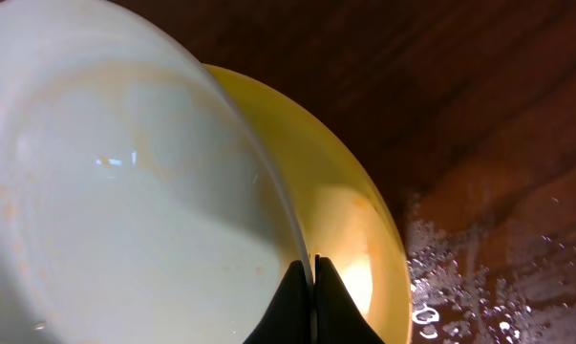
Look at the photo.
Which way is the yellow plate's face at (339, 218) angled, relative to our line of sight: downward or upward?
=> downward
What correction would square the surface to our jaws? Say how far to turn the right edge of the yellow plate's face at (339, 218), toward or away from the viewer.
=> turn it 11° away from the viewer
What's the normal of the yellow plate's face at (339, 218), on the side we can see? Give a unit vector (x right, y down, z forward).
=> x=-0.24, y=0.19, z=-0.95
